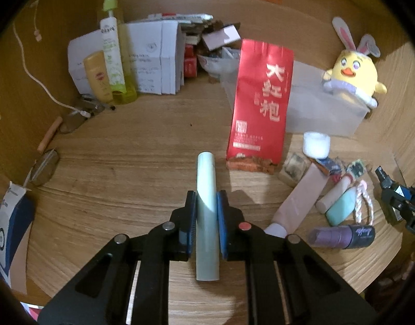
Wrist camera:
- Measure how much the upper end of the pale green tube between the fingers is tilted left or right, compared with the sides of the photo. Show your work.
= Ends: upper 206,151; lower 208,281
Result: left by 1°
